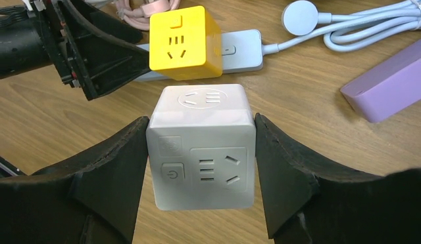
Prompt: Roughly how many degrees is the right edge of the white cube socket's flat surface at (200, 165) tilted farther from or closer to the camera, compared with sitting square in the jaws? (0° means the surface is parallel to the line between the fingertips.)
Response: Closer by 1°

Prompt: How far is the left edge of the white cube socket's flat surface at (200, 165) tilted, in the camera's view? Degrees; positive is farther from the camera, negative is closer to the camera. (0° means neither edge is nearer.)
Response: 4

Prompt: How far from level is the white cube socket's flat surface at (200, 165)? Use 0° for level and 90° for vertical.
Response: 30°

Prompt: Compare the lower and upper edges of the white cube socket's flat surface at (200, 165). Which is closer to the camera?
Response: Upper

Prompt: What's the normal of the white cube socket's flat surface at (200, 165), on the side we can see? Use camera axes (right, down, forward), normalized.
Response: x=-0.02, y=0.43, z=-0.90

